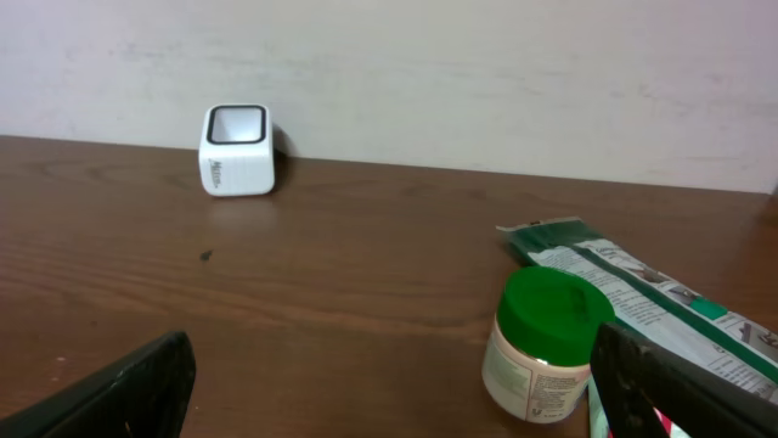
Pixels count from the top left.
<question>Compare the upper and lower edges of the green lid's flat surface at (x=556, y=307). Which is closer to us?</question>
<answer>Lower.</answer>
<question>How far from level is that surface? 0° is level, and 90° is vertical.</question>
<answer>1°.</answer>
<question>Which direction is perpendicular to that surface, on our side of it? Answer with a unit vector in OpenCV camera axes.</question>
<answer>x=0.07, y=-0.85, z=-0.52</answer>
